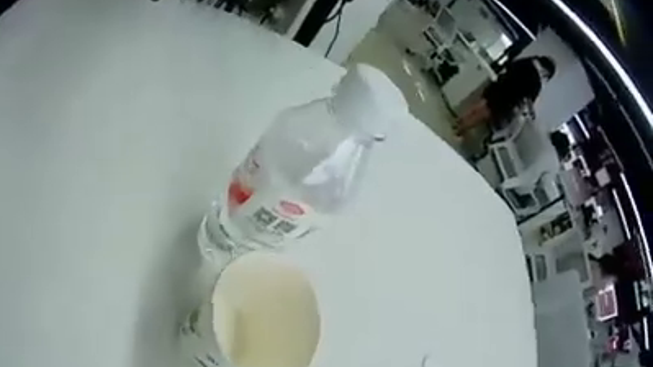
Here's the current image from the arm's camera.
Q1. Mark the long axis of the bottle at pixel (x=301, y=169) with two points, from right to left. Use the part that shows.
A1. (x=390, y=80) and (x=206, y=258)

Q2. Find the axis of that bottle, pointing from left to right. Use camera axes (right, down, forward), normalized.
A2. [0.68, -0.57, -0.46]

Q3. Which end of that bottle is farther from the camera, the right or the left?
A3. left

